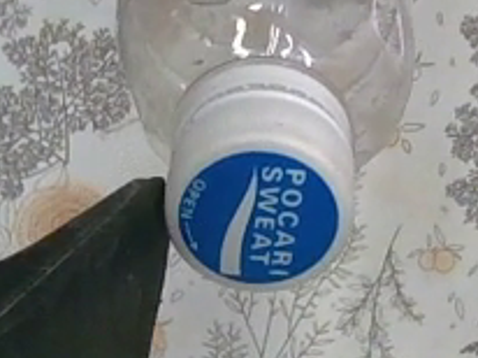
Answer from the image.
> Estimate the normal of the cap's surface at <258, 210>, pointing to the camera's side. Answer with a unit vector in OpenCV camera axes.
[-0.02, 0.54, -0.84]
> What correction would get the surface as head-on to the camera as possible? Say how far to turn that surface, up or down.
turn it 35° up
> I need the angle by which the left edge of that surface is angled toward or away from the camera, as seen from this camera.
0°
